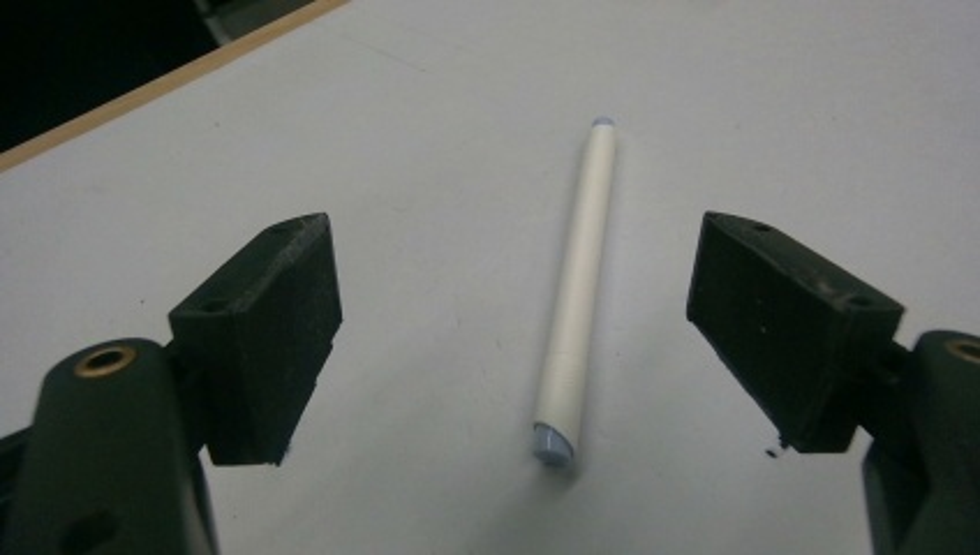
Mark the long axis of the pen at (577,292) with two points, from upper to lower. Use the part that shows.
(605,119) and (549,466)
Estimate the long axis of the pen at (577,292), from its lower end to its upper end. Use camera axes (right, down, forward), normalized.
[0.23, -0.77, 0.60]
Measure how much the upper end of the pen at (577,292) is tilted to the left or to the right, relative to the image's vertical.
9 degrees to the right.
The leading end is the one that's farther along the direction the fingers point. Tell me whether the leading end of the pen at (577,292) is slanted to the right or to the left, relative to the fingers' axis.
To the right.
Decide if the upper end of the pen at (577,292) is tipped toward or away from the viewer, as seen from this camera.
Away from the viewer.
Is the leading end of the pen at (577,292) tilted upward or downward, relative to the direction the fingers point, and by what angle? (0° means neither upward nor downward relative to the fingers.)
35 degrees upward.
